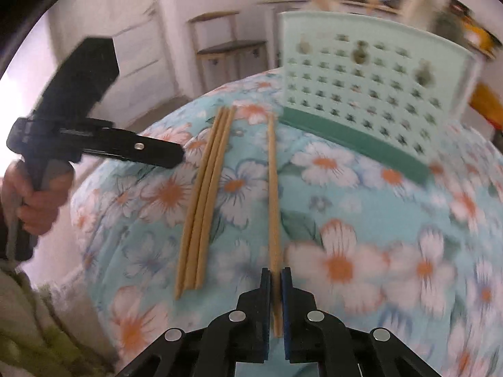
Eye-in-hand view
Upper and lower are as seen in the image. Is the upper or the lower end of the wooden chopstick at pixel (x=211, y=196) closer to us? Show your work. Ends: upper (x=233, y=106); lower (x=199, y=288)
Axis, lower to upper (right, down, forward): [0.04, -0.75, 0.66]
Result: Lower
